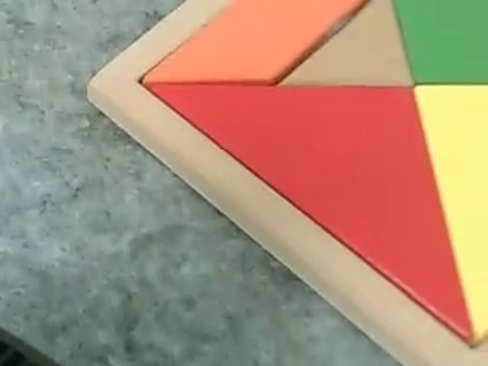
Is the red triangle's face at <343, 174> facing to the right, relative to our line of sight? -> Yes
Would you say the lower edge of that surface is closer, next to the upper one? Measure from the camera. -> Yes
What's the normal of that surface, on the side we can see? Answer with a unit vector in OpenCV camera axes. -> x=0.16, y=-0.48, z=-0.86
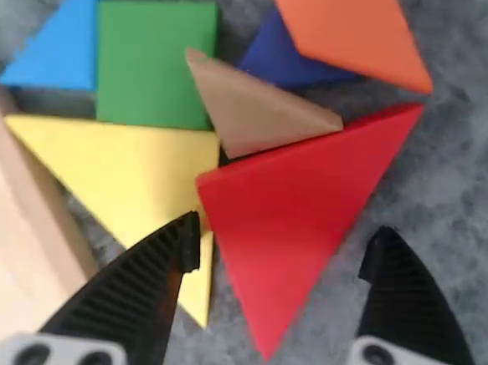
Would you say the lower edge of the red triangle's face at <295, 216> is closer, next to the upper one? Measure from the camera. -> No
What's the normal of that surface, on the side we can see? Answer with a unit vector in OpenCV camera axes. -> x=0.02, y=0.38, z=-0.92
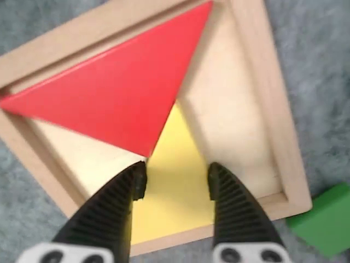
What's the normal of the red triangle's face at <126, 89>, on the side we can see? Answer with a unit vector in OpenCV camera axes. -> x=-0.01, y=0.48, z=-0.88
